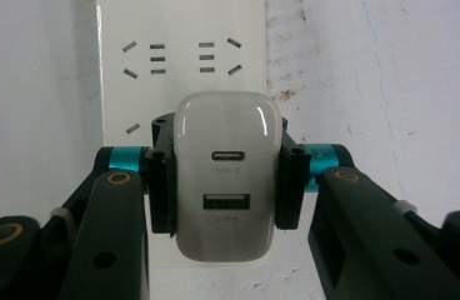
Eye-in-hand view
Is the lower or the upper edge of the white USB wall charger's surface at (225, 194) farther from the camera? the lower edge
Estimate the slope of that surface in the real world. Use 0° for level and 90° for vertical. 6°
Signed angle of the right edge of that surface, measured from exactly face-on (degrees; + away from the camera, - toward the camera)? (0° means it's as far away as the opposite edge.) 5
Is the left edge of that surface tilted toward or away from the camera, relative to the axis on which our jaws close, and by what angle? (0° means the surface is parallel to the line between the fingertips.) away from the camera by 1°
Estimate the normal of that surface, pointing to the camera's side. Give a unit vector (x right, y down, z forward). x=0.11, y=0.17, z=-0.98
